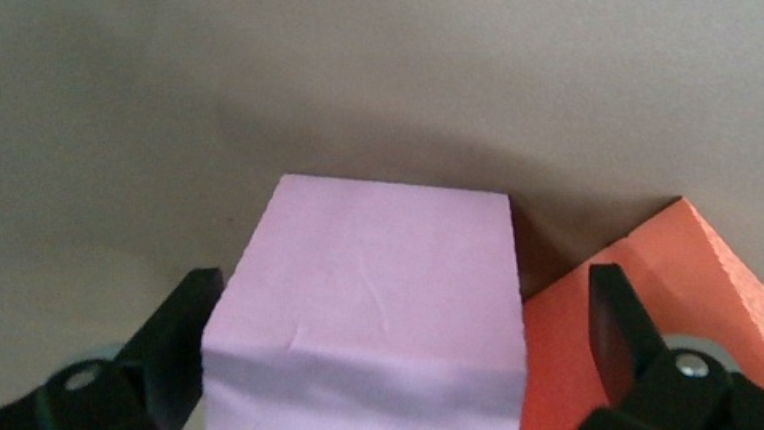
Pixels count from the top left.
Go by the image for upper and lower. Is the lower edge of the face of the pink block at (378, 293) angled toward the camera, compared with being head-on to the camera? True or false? True.
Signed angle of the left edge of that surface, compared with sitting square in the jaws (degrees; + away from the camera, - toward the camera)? -4
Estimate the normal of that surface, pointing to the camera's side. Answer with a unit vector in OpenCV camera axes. (0.01, -0.80, -0.60)
